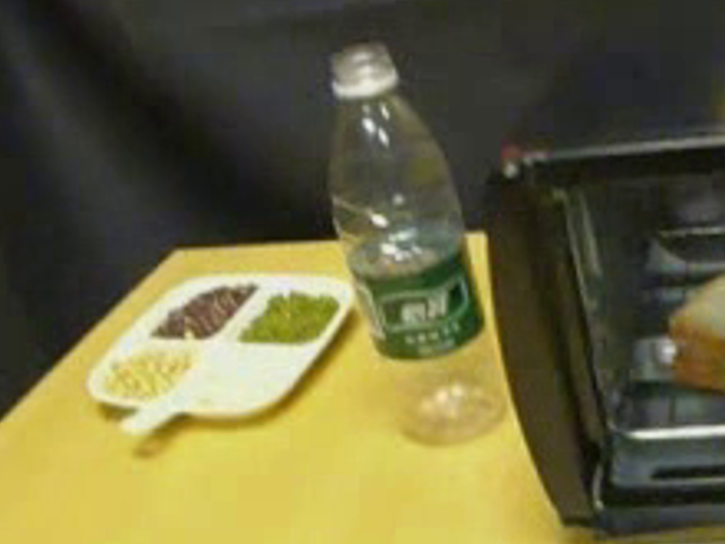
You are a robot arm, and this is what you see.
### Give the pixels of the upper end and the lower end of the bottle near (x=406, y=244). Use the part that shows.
(x=360, y=47) and (x=463, y=439)

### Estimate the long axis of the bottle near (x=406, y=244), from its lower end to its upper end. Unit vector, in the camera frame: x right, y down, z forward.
x=-0.24, y=-0.95, z=-0.21

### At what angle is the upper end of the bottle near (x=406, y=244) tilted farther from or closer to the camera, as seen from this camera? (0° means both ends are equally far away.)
12° closer to the camera

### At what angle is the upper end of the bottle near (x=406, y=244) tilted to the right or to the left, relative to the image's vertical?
15° to the left

